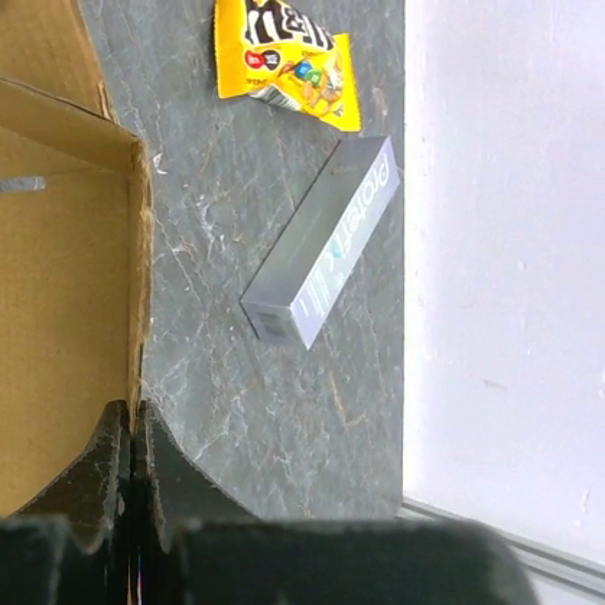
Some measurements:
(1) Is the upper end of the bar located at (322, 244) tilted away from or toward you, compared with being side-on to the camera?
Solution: away
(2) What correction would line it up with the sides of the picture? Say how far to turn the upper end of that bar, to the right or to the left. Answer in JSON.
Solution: {"turn": "left", "degrees": 30}
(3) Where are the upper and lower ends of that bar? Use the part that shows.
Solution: (386, 136) and (266, 342)
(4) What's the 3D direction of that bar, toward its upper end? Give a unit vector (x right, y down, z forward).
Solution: x=0.41, y=-0.74, z=0.54
